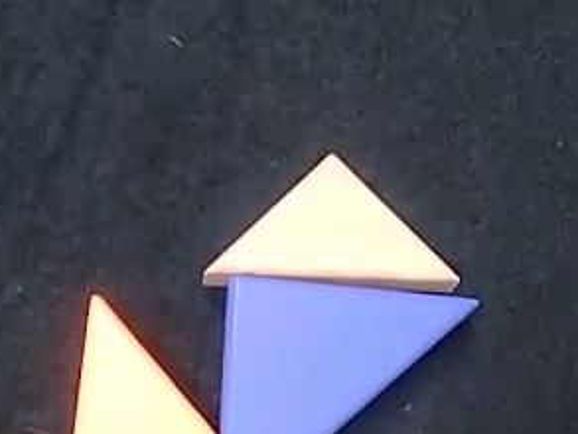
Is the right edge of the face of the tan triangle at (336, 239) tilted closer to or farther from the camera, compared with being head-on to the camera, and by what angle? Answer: farther by 8°
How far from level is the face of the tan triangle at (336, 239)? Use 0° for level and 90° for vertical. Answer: 3°
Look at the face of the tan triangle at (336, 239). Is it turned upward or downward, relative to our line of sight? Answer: up
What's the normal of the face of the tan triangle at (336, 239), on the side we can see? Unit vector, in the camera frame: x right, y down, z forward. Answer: [0.08, -0.38, -0.92]
